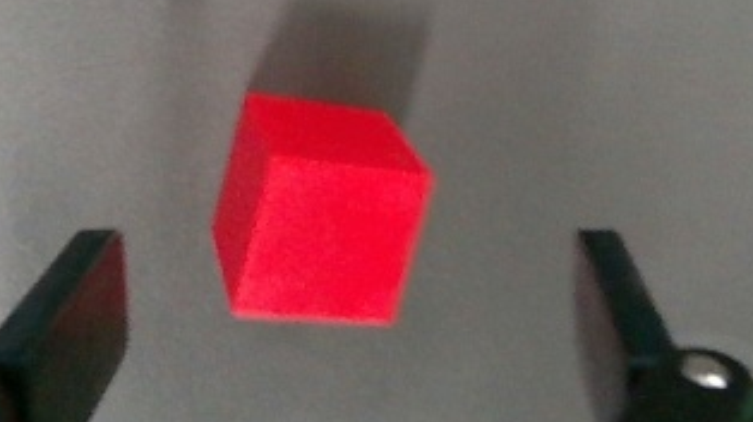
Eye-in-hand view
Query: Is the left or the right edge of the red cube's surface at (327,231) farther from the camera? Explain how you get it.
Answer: Normal (right, down, forward): (0.28, 0.42, -0.86)
Result: right
